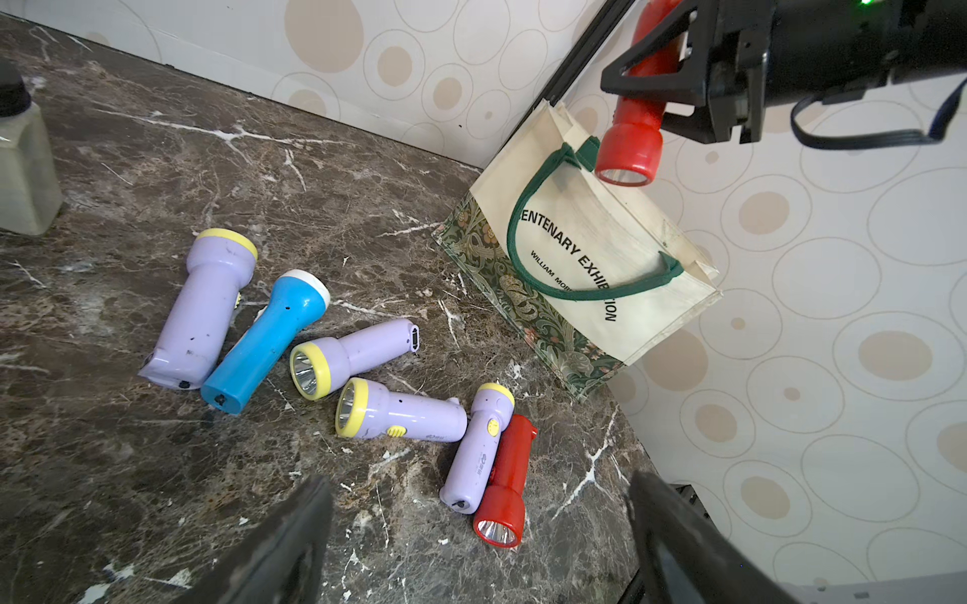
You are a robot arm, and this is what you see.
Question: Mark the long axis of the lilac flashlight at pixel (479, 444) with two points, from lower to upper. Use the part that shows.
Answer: (456, 511) and (500, 384)

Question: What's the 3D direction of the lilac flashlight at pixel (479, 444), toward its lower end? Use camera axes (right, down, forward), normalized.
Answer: (-0.32, 0.60, -0.74)

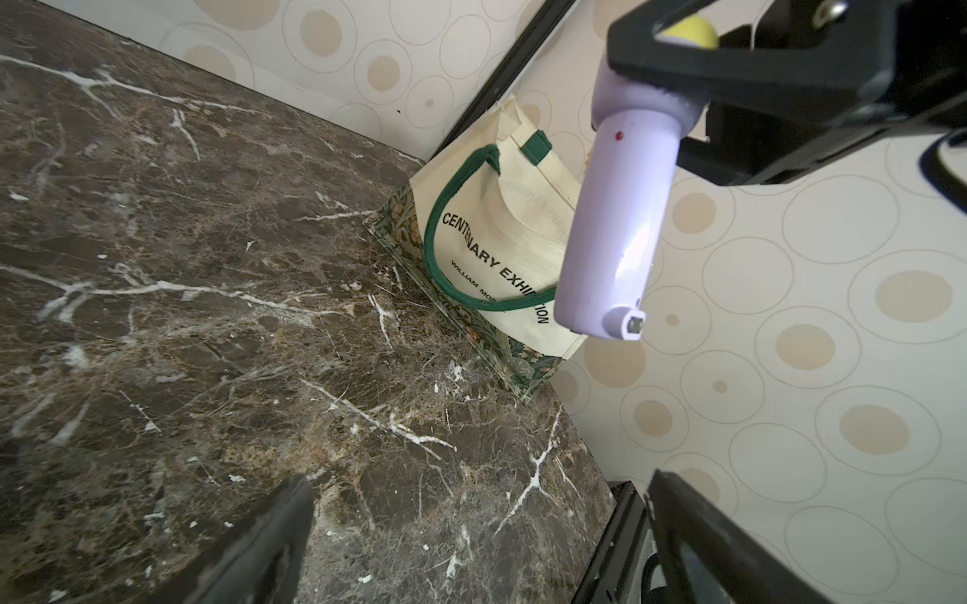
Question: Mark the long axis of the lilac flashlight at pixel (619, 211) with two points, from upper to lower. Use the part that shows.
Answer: (655, 56) and (591, 335)

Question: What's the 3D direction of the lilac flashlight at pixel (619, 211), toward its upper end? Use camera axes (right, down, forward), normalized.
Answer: (0.21, -0.97, -0.09)

